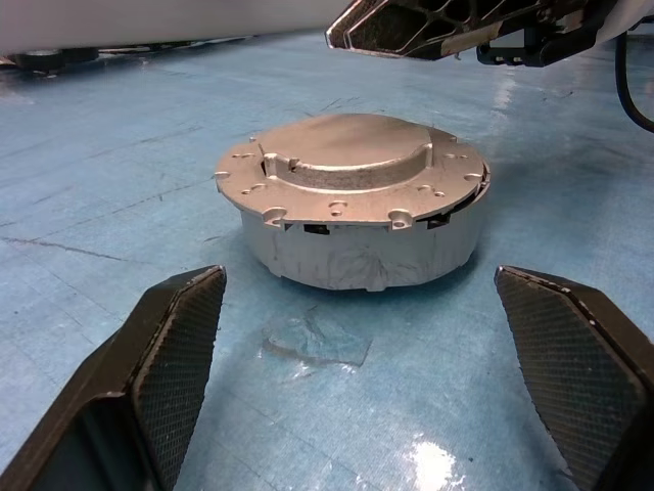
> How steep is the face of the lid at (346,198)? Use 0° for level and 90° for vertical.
1°
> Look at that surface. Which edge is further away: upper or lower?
The upper edge
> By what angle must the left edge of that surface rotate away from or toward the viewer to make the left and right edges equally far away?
Turn it toward the viewer by 1°
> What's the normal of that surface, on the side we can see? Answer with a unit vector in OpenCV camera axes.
[-0.04, -0.81, -0.58]
